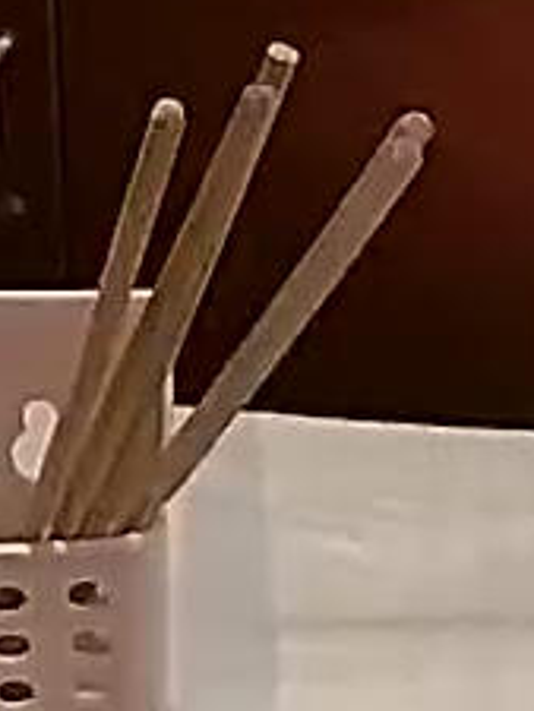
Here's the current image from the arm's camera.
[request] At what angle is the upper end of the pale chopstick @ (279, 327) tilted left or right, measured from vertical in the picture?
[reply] Right by 36 degrees
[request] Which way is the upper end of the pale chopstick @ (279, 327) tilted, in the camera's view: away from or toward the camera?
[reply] Toward
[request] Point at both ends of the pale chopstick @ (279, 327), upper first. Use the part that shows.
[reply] (429, 118) and (127, 534)
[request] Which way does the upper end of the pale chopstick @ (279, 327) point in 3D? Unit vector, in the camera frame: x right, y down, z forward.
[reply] [0.46, -0.63, -0.62]
